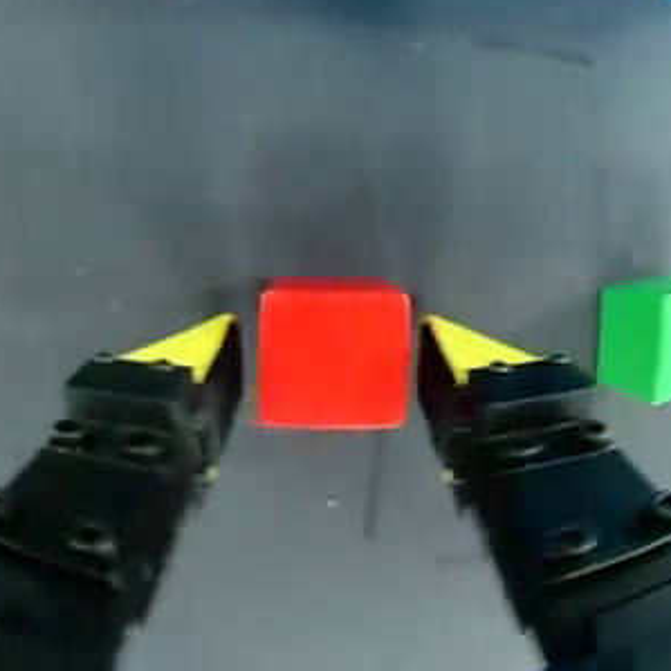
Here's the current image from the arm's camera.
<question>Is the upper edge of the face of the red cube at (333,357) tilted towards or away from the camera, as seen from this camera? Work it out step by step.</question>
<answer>Normal (right, down, forward): [0.02, 0.25, -0.97]
Result: Towards.</answer>
